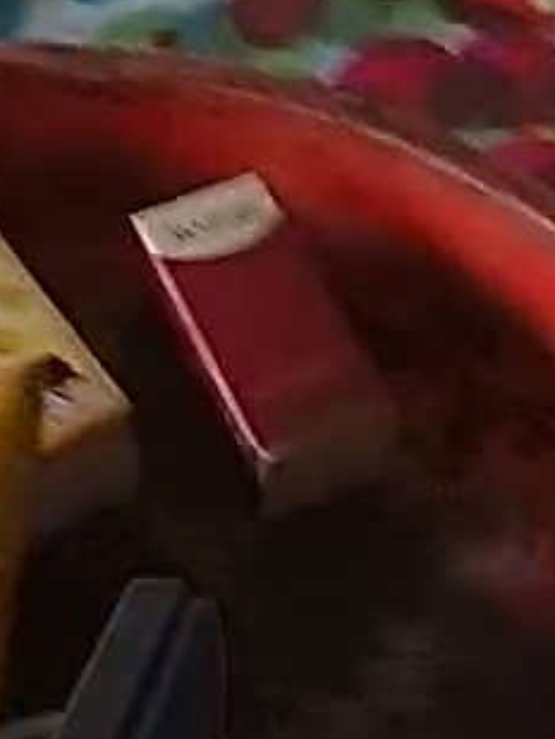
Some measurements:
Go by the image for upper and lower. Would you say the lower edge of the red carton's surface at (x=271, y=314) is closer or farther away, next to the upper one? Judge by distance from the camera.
Closer.
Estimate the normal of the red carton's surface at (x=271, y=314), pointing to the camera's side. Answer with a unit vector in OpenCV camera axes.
(-0.01, -0.55, -0.84)
